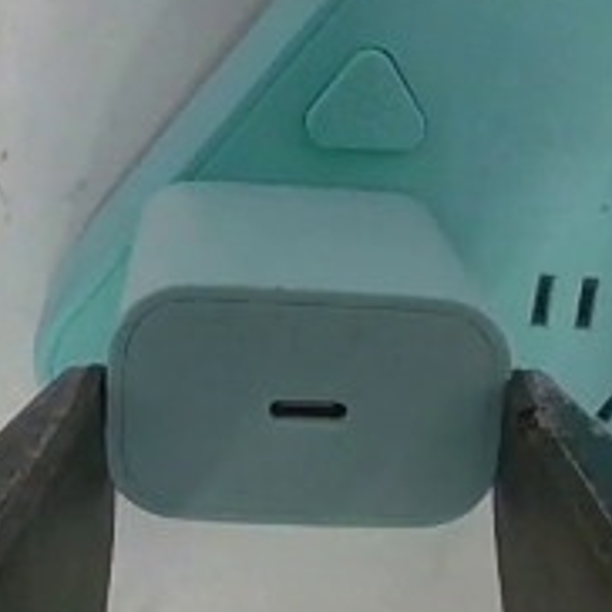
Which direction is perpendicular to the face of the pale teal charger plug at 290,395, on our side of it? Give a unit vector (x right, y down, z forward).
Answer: x=0.04, y=0.29, z=-0.96
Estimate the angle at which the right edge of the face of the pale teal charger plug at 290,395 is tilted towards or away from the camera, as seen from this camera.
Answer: 2° away
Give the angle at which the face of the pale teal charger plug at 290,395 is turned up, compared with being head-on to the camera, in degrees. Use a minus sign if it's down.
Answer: -21
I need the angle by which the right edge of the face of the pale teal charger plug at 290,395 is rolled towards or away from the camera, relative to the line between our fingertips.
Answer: 3° away
